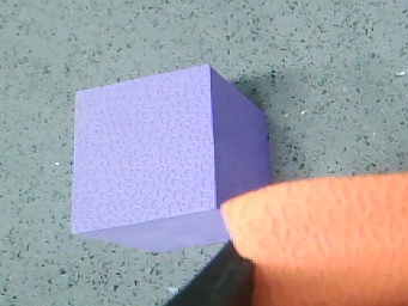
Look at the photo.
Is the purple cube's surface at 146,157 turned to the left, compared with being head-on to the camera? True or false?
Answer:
true
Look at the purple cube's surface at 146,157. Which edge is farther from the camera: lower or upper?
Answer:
upper
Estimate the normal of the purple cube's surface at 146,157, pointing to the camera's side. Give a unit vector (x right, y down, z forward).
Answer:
x=-0.47, y=-0.27, z=-0.84
